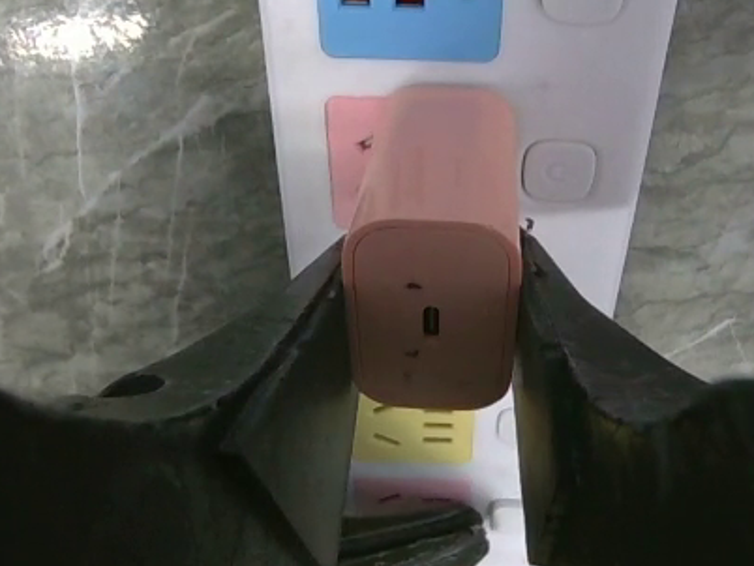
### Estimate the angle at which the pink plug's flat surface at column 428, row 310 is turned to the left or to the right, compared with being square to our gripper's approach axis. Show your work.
Normal (right, down, forward): x=-0.12, y=0.58, z=-0.81
Fingers: x=0.07, y=-0.86, z=0.50
Result: 1 deg to the left.

